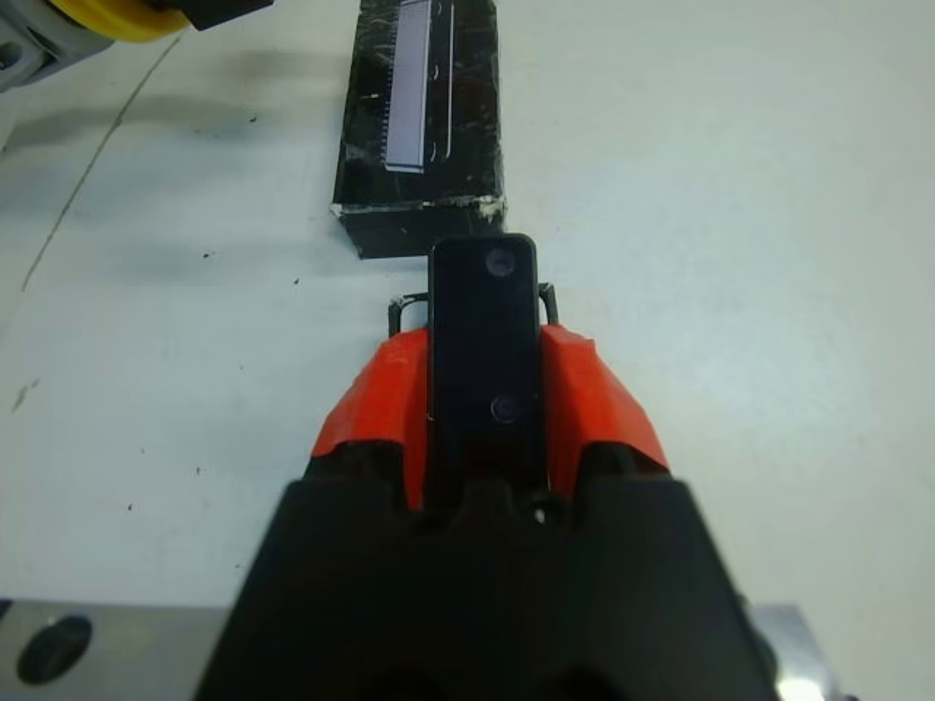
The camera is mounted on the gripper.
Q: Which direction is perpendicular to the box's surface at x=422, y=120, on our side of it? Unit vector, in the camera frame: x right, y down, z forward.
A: (-0.08, -0.39, -0.92)
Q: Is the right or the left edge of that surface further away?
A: left
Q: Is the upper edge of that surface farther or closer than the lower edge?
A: farther
